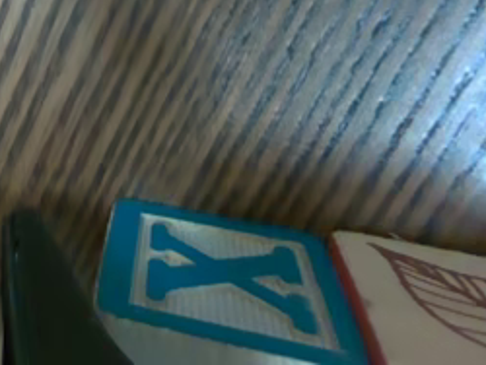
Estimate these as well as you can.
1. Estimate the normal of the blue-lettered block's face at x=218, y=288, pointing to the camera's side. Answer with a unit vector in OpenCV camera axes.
(0.17, -0.85, -0.50)
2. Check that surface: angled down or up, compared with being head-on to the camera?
up
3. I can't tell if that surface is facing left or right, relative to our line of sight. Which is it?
right
